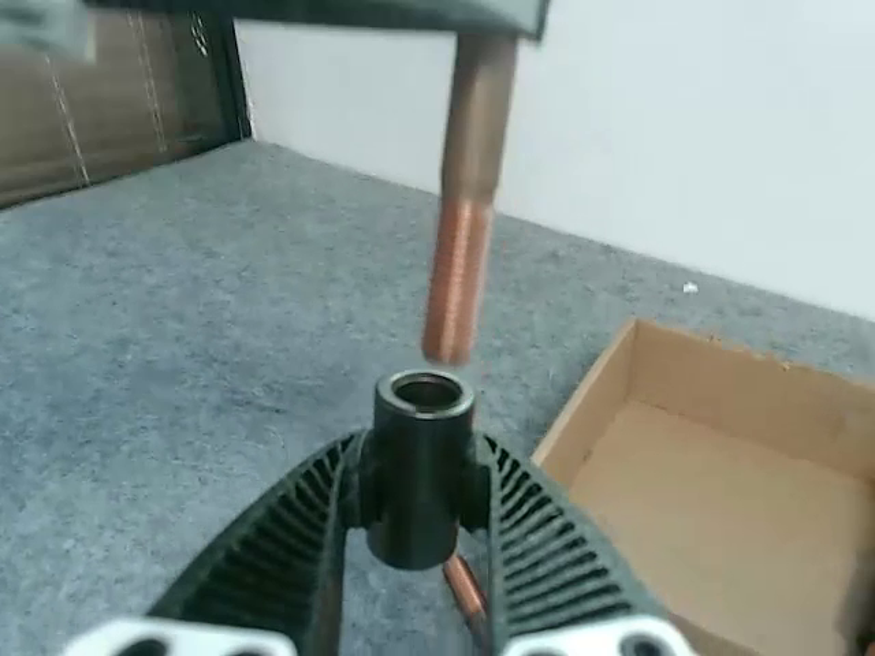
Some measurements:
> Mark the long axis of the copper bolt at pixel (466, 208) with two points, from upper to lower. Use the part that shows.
(491, 34) and (443, 364)
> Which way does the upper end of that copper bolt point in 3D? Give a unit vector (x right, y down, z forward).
[0.13, -0.95, -0.28]
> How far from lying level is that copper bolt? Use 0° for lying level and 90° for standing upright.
71°
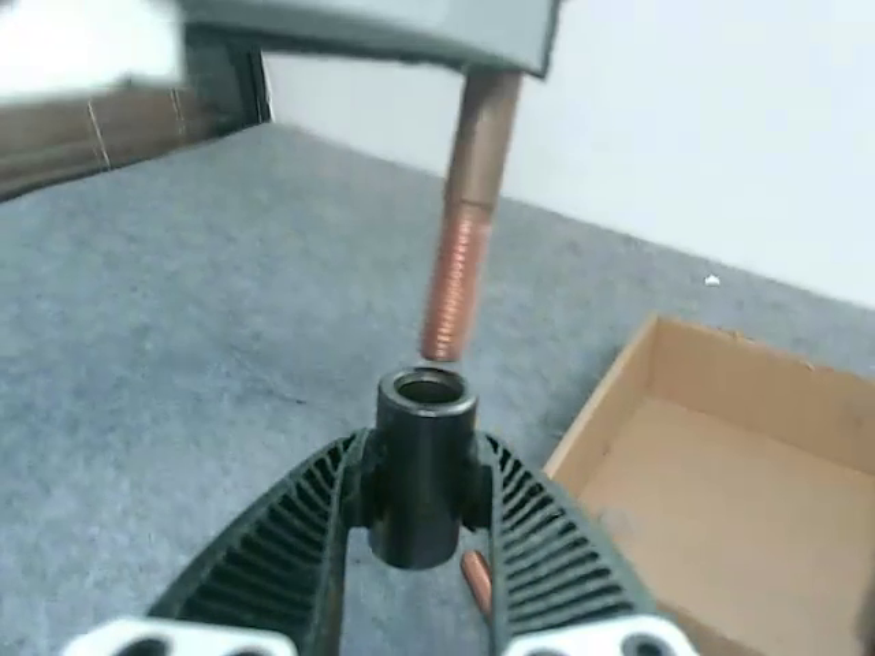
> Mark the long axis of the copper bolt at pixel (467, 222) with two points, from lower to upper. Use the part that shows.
(441, 361) and (497, 69)
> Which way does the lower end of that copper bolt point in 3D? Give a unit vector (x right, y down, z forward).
[-0.18, 0.97, 0.14]
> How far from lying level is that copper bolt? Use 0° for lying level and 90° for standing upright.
61°
